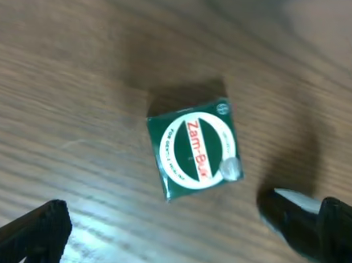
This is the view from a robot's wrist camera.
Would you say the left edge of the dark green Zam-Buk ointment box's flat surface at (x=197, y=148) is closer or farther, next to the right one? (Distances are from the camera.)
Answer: Closer
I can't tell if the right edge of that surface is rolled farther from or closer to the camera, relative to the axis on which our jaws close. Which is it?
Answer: Farther
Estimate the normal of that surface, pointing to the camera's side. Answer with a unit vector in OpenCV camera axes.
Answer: (0.12, 0.07, -0.99)
